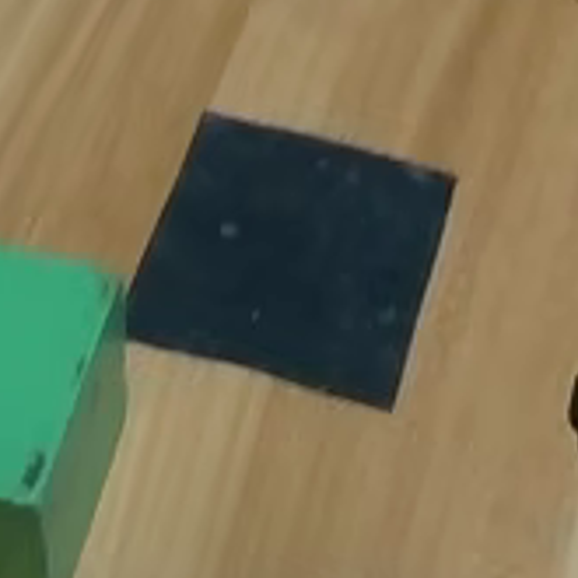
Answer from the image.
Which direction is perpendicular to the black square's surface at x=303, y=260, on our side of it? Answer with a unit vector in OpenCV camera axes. (0.12, -0.59, -0.80)
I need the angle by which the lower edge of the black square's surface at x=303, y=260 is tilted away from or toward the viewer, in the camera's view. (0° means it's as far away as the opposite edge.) toward by 37 deg
